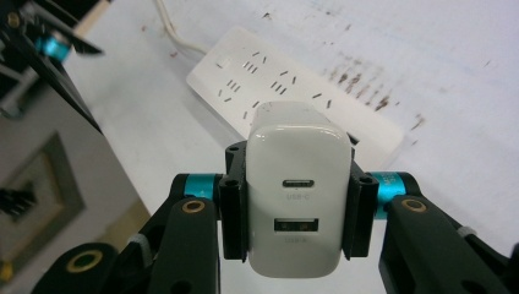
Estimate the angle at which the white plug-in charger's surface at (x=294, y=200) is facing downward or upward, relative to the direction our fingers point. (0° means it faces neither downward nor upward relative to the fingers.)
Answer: 3 deg up
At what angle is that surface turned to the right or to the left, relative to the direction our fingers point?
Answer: 2 deg left
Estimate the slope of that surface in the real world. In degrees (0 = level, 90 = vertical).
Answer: 40 deg
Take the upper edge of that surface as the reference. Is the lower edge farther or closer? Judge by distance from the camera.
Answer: farther
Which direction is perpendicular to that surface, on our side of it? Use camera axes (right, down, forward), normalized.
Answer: (-0.03, 0.26, -0.97)
